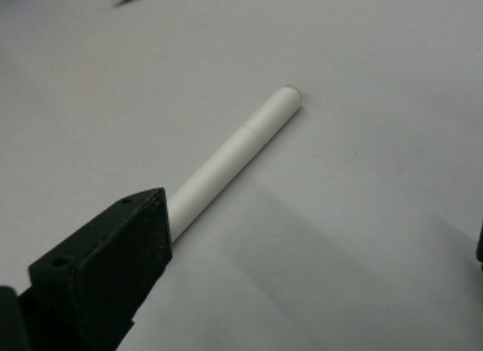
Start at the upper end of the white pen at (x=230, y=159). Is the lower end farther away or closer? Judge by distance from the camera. closer
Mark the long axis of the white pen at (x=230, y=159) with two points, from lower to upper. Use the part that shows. (x=161, y=233) and (x=297, y=89)
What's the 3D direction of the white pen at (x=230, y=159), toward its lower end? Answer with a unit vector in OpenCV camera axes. x=-0.66, y=0.73, z=-0.17
